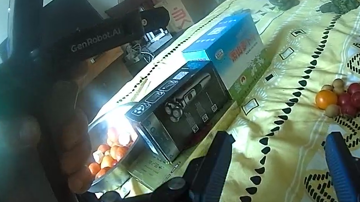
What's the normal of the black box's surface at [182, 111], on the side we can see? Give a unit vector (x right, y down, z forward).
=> (0.58, 0.06, -0.81)
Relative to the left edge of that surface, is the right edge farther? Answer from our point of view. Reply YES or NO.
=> YES
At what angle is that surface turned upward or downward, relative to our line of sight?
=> downward by 6°
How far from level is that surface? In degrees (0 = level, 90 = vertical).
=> 90°
